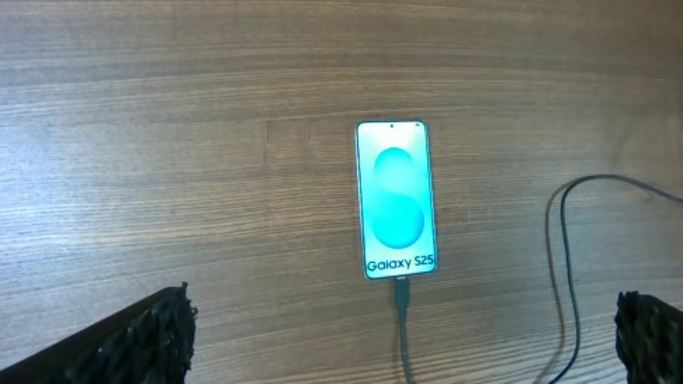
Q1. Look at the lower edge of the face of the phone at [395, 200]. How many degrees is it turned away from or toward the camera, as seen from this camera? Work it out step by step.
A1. Normal (right, down, forward): [0.11, -0.03, -0.99]
Result: Toward by 1°.

